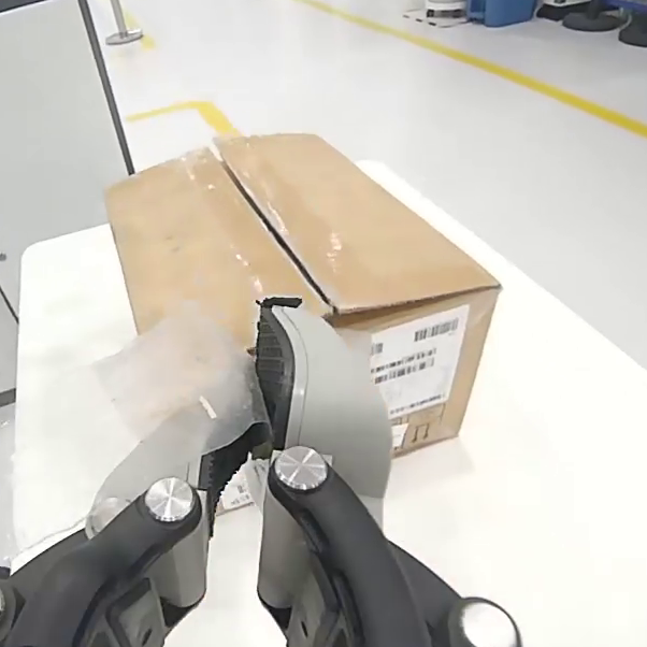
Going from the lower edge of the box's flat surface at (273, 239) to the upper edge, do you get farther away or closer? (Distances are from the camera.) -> Farther away
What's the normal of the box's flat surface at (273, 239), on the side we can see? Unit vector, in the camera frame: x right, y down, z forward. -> (-0.03, -0.73, -0.68)
